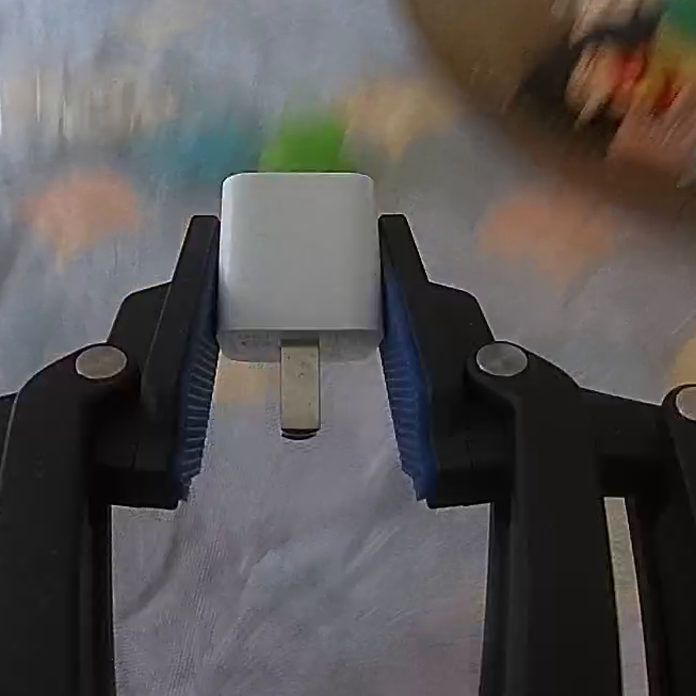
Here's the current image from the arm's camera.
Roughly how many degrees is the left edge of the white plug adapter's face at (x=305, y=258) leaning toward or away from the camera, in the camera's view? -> 1° toward
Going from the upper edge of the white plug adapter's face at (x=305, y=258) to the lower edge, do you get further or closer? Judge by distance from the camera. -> closer
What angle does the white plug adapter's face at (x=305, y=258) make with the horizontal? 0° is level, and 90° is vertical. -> 11°
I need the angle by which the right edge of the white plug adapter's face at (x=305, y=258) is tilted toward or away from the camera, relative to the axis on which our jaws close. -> 1° toward
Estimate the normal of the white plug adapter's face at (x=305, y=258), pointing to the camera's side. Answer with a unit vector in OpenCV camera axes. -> x=0.07, y=-0.29, z=-0.96
